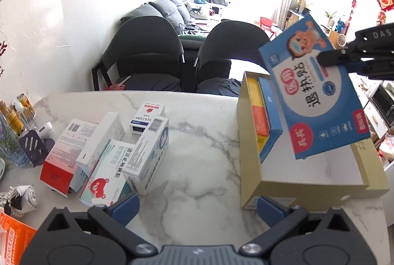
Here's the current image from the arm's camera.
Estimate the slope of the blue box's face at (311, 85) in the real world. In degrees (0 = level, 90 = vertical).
69°
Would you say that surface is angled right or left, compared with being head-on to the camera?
left
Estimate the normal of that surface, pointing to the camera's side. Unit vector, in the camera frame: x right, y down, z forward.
(-0.84, 0.01, -0.55)
